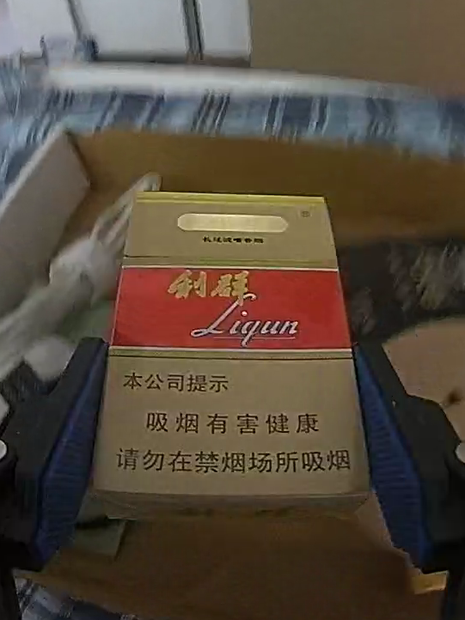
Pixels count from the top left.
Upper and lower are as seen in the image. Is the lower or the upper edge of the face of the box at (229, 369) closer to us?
the lower edge

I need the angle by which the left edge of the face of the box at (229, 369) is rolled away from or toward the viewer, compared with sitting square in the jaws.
toward the viewer by 1°

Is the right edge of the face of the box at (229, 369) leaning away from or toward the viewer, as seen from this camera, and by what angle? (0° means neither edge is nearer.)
away from the viewer by 2°

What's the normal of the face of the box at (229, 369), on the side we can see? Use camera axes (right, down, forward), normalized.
(0.03, -0.55, -0.83)

